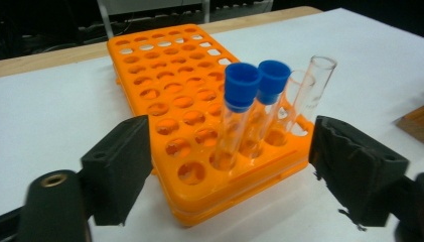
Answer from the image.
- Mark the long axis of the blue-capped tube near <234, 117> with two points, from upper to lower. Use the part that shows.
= <246, 63> and <222, 170>
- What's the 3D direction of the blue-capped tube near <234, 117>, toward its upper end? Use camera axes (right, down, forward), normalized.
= [0.07, -0.65, -0.76]
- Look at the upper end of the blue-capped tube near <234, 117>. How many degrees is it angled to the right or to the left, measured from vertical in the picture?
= to the right by 13°
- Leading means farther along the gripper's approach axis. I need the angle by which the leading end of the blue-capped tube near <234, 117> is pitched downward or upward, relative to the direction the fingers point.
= downward by 58°
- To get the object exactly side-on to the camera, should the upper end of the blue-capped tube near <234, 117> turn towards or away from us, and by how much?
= turn it away from us by 51°
